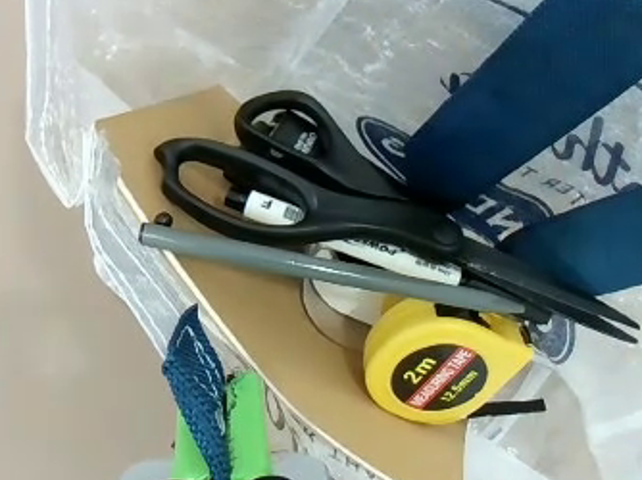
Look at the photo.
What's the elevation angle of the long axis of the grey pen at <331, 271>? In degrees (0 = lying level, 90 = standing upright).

0°

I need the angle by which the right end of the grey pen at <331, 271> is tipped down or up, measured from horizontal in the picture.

11° down

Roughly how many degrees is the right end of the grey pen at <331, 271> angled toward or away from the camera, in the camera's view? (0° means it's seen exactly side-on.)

14° away from the camera

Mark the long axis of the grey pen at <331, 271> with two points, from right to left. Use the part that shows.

<524, 308> and <138, 233>

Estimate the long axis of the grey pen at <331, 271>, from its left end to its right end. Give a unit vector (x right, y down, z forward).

x=0.96, y=0.20, z=0.21

